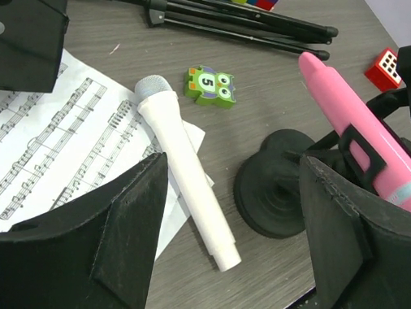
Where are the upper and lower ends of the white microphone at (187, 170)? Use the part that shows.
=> (147, 77) and (230, 268)
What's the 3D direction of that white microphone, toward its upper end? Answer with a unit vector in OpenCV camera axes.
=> x=-0.41, y=-0.90, z=0.15
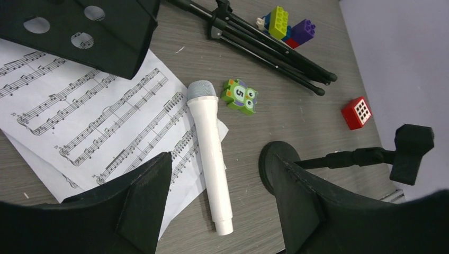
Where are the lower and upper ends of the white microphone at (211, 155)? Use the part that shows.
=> (225, 234) and (198, 80)
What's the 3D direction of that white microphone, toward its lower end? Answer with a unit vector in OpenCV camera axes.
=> x=0.18, y=0.98, z=-0.09
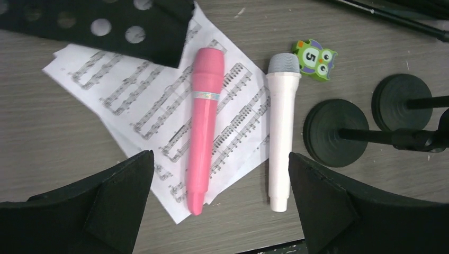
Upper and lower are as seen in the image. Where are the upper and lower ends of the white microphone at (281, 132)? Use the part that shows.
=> (284, 53) and (277, 211)
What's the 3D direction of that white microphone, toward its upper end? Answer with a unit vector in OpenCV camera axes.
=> x=0.02, y=-1.00, z=-0.09
